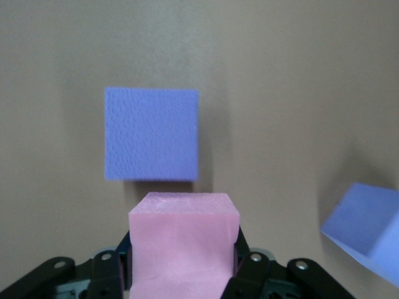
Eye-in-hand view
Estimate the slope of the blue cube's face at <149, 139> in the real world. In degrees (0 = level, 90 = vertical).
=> 0°
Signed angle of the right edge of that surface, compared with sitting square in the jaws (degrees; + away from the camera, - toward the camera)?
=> 7
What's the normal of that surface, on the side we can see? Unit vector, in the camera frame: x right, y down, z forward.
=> x=0.10, y=0.02, z=-0.99
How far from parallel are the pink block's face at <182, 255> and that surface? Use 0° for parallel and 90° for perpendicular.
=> 4°
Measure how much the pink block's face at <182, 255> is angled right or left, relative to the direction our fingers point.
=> 3° right
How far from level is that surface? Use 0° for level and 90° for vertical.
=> 4°
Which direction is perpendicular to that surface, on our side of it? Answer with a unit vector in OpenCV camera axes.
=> x=0.05, y=0.06, z=-1.00
